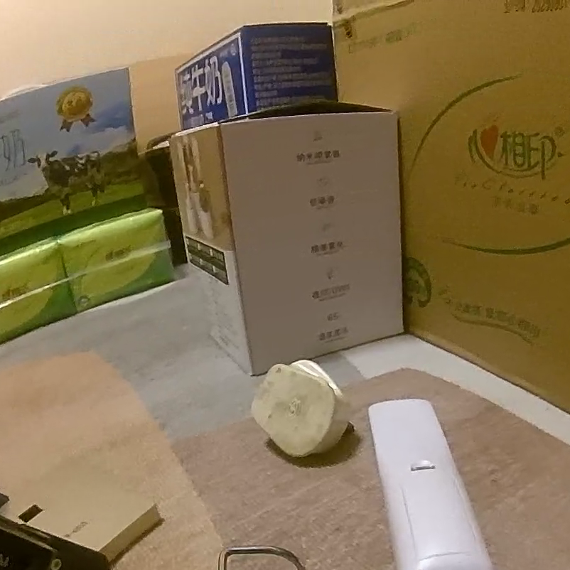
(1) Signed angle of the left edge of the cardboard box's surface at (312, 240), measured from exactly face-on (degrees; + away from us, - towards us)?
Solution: -27
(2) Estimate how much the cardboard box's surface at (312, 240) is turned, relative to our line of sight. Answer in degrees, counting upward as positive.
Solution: -9
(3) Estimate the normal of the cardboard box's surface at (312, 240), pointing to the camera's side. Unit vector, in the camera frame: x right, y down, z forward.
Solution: (0.40, 0.20, -0.89)
